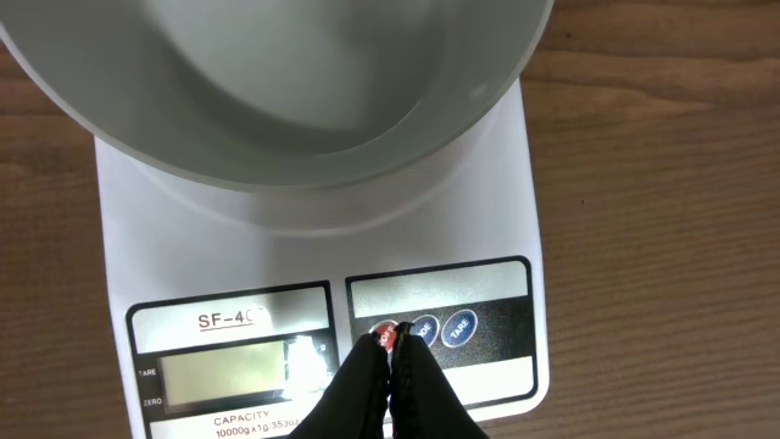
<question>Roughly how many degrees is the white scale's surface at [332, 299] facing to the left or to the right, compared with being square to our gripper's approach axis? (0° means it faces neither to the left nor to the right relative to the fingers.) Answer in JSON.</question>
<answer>{"direction": "right", "degrees": 7}</answer>
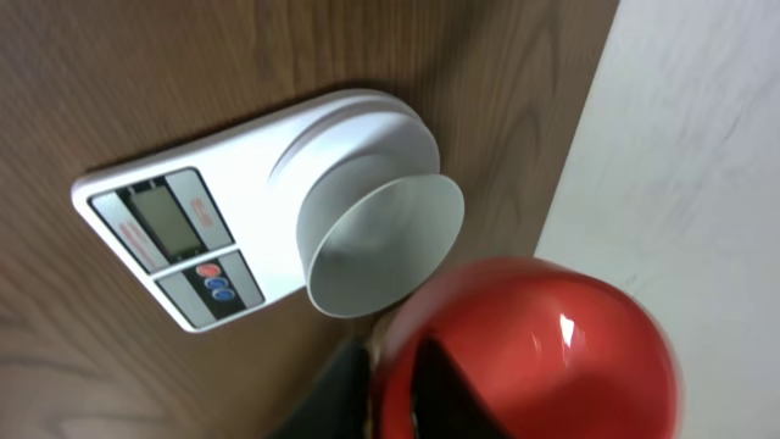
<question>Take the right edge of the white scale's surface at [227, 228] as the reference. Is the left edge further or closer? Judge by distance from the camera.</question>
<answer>Closer.</answer>
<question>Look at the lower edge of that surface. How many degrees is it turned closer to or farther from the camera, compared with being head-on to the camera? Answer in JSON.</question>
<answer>{"direction": "farther", "degrees": 43}</answer>
